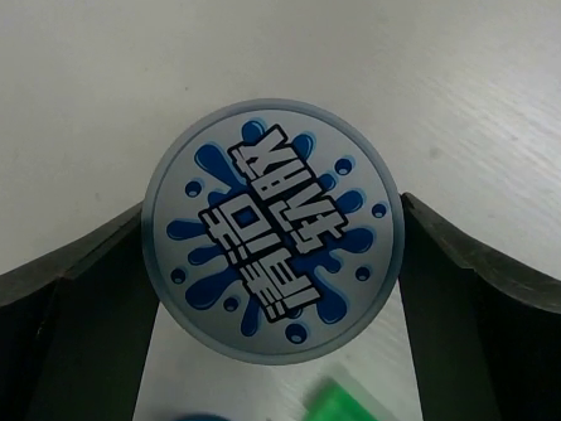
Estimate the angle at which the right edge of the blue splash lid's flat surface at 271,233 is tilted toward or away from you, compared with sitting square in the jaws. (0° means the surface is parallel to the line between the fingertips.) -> 5° toward
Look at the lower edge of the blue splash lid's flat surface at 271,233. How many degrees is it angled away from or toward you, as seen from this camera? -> 9° away
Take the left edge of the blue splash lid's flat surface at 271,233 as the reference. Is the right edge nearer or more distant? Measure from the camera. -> Nearer
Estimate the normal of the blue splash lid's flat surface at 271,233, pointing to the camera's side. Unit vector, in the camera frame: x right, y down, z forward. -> x=-0.13, y=0.11, z=-0.99
